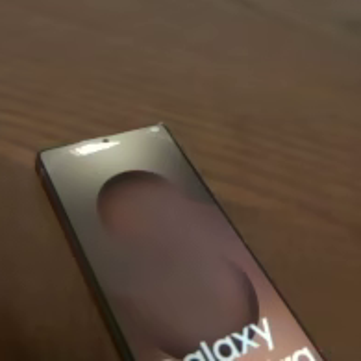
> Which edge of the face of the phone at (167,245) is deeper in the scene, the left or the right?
The right edge.
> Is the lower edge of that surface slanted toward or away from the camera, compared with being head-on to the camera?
Toward the camera.
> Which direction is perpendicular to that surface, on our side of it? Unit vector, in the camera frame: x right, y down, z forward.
x=0.19, y=-0.65, z=-0.74
